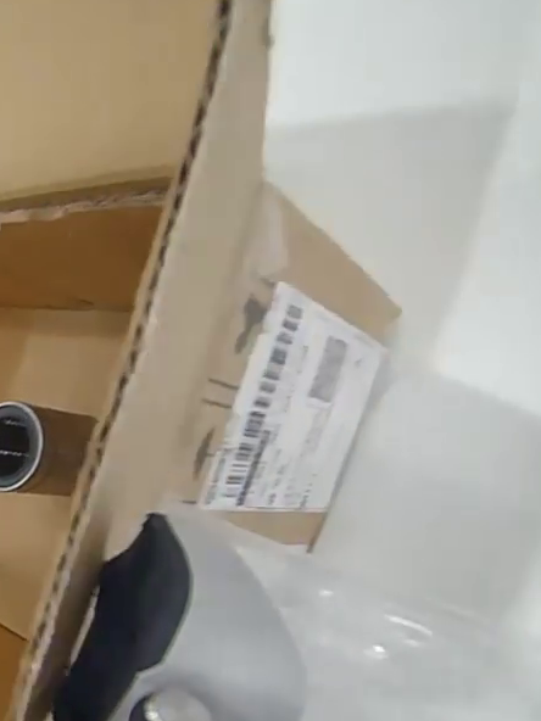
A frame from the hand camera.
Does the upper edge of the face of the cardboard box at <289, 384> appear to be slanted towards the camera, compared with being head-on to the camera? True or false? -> True.
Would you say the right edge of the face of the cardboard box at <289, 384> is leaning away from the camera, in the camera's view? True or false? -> True.
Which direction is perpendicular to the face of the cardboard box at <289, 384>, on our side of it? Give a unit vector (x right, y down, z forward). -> x=0.91, y=0.21, z=-0.36
